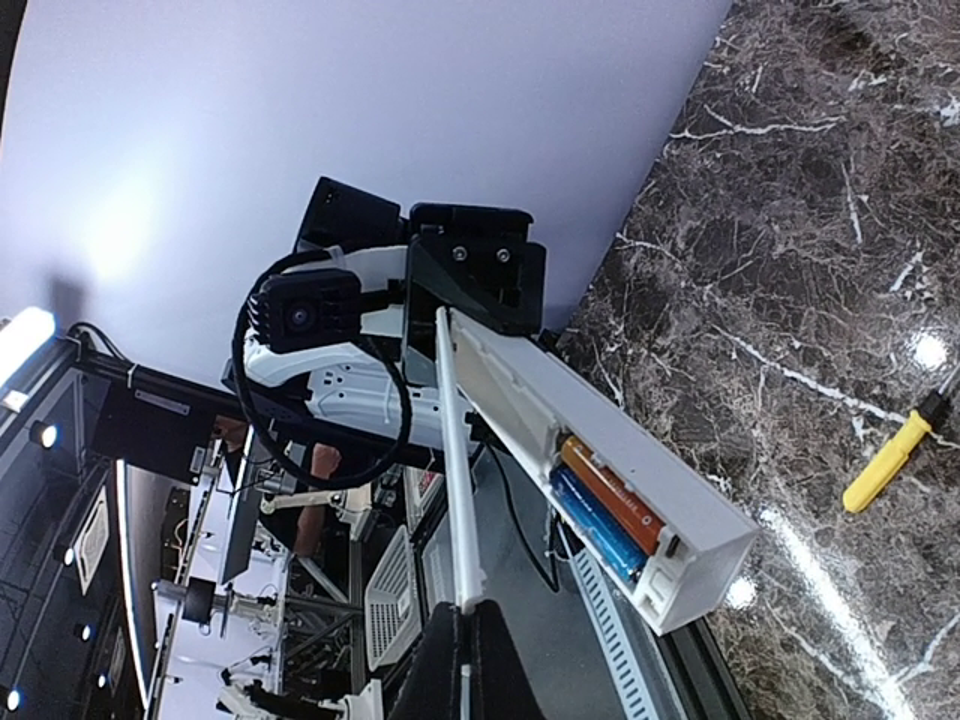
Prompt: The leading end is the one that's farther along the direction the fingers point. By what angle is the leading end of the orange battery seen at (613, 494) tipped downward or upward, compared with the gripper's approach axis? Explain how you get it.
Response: Ends: upper (563, 443); lower (663, 545)
Axis, lower to upper (right, down, forward): x=-0.39, y=-0.40, z=0.83
Fingers: x=-0.02, y=-0.43, z=0.90
Result: 0°.

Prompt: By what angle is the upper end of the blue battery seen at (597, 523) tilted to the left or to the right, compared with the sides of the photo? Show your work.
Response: Ends: upper (554, 470); lower (640, 577)
Result: 39° to the left.

